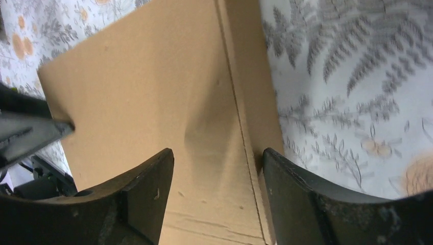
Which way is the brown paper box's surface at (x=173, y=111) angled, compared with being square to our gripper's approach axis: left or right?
Left.
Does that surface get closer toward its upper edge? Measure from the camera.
Yes.
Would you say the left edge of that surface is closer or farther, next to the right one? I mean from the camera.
Farther.
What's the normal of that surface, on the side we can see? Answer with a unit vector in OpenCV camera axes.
(-0.52, 0.24, -0.82)
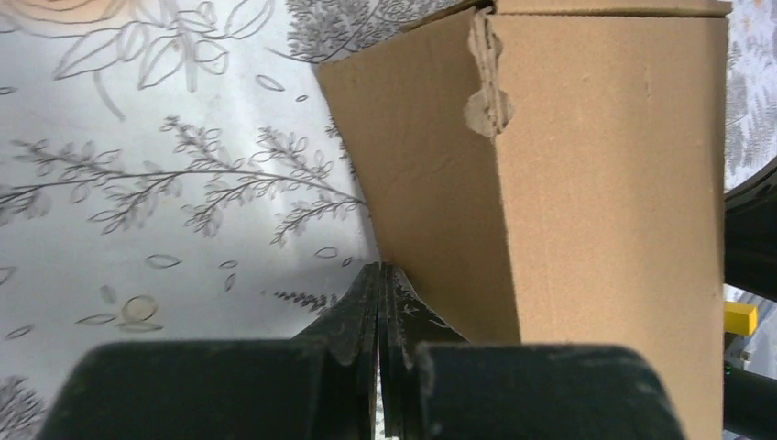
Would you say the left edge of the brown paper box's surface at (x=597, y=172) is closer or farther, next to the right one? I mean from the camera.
Closer.
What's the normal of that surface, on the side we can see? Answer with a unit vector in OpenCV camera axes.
(0.56, 0.09, -0.82)
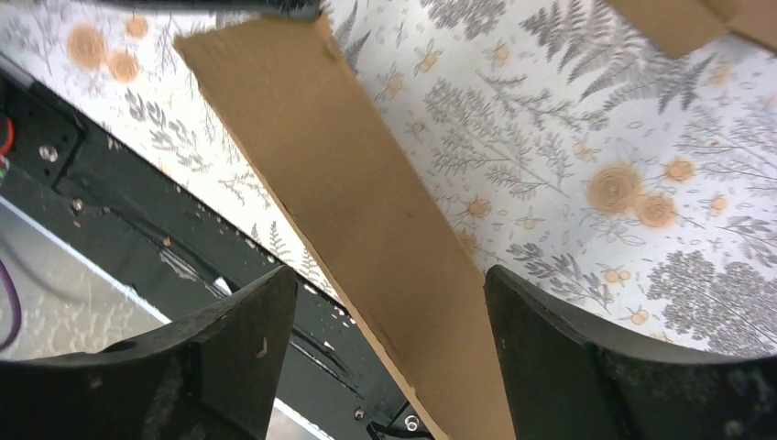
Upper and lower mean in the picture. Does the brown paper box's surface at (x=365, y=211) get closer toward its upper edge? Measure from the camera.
No.
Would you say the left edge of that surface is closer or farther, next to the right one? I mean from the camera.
Closer.
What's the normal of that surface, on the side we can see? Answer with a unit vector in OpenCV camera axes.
(0.44, -0.24, -0.87)
